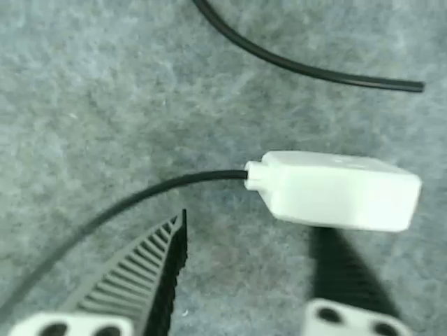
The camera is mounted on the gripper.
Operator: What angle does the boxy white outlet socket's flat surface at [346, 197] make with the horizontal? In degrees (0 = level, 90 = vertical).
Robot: 13 degrees
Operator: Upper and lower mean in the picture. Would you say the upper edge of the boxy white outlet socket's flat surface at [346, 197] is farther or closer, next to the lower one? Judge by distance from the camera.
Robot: closer
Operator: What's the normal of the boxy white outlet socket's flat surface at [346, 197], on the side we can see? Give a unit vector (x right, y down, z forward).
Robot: x=-0.02, y=0.15, z=-0.99
